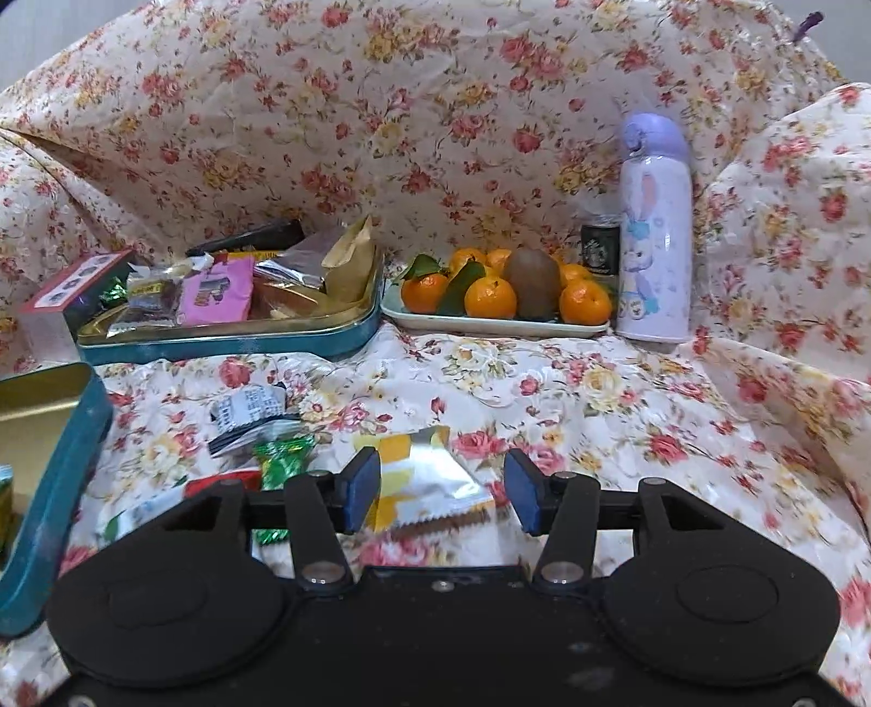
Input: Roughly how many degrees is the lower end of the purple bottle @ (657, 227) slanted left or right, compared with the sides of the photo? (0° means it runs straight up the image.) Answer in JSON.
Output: {"direction": "right", "degrees": 1}
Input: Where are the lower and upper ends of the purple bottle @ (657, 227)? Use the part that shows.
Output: (652, 342) and (649, 112)
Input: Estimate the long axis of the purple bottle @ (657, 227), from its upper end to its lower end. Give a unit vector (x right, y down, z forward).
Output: [-0.02, 0.99, 0.16]
